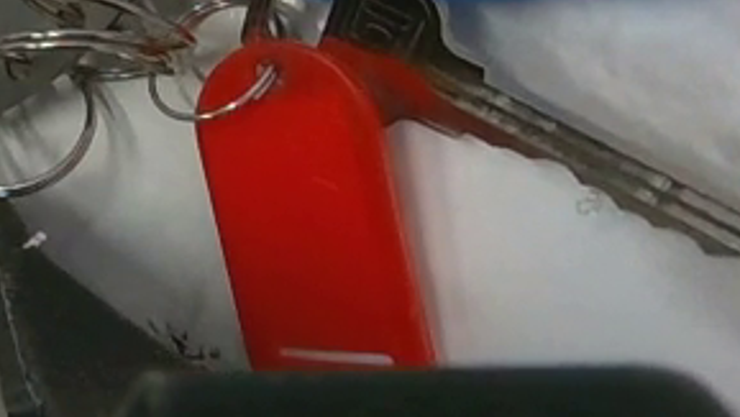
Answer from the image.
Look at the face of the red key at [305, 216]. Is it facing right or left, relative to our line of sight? left
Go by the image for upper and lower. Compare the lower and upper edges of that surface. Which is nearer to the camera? upper
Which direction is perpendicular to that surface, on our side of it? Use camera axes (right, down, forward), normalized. x=-0.32, y=0.27, z=-0.91
